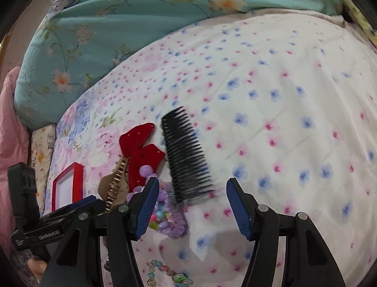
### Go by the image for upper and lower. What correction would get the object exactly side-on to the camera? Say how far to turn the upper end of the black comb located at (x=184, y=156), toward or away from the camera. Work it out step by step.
Ends: upper (x=174, y=108); lower (x=196, y=203)
Axis, lower to upper (right, down, forward): (-0.20, -0.78, 0.59)
Result: Turn it 36 deg toward the camera

